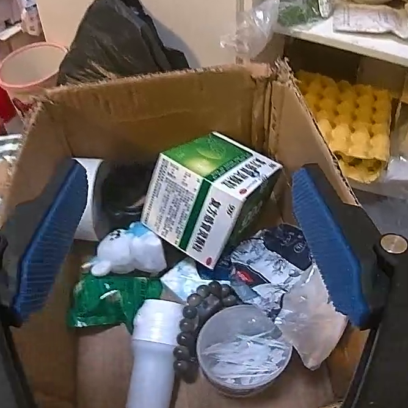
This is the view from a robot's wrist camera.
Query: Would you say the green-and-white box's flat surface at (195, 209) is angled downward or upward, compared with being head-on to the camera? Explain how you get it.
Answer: Normal (right, down, forward): [-0.48, 0.36, -0.80]
Result: downward
